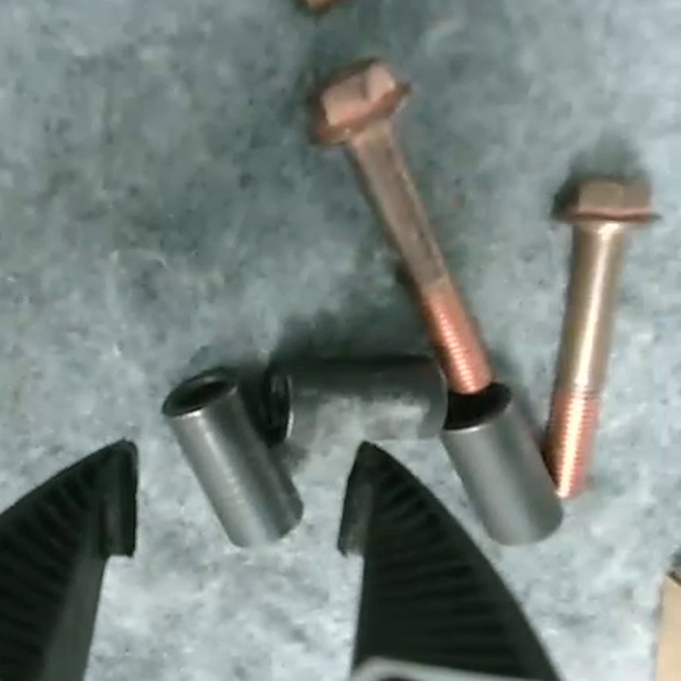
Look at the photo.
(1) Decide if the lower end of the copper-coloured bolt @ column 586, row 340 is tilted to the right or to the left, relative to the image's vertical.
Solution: Left
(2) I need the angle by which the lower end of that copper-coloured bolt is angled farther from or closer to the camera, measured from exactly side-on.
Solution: 17° farther
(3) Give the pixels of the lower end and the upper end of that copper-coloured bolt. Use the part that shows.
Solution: column 563, row 497 and column 610, row 180
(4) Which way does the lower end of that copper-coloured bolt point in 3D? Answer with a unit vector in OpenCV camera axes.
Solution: x=-0.04, y=0.95, z=0.31
